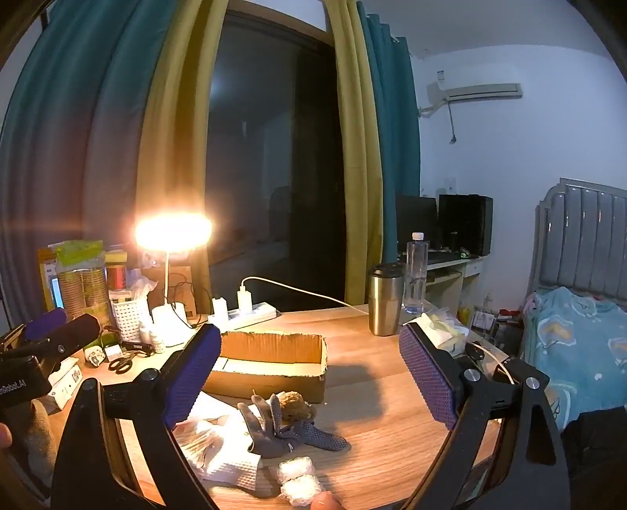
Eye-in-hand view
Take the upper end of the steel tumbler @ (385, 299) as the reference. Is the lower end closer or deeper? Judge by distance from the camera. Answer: deeper
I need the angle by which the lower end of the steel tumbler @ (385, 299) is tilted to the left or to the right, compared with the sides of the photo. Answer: 3 degrees left
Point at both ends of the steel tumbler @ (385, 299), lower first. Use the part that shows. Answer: (382, 336) and (387, 262)
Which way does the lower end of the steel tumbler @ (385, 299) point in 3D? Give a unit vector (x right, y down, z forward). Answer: [0.05, 0.98, 0.20]
